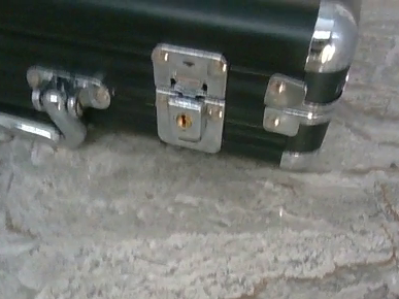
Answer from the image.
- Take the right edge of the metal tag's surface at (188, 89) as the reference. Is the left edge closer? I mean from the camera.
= No
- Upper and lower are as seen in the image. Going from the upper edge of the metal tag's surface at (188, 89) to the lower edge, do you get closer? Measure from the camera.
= No
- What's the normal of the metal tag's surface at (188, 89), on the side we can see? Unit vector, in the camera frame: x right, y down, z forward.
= x=-0.27, y=0.58, z=-0.77
